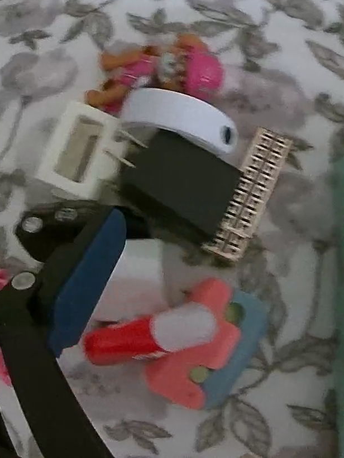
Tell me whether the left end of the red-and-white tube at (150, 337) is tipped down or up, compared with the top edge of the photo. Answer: down
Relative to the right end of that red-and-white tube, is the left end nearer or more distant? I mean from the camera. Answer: more distant
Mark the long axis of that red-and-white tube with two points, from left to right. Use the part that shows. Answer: (84, 352) and (215, 317)
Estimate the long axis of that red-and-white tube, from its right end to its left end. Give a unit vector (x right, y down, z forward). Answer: x=-0.85, y=0.39, z=0.37
